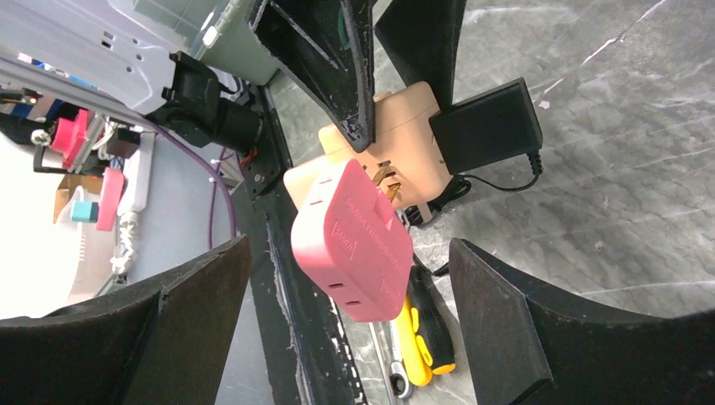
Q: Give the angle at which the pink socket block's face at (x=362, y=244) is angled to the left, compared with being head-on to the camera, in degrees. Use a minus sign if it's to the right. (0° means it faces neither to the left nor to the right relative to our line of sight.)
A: -55
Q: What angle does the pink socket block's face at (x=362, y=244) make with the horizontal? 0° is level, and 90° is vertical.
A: 86°
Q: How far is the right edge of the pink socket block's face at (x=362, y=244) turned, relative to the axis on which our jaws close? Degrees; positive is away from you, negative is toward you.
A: 55
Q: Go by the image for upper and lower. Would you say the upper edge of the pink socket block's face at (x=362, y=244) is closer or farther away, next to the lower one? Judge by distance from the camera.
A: farther away
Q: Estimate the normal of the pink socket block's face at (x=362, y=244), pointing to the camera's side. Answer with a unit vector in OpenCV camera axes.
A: (0.80, -0.21, -0.56)
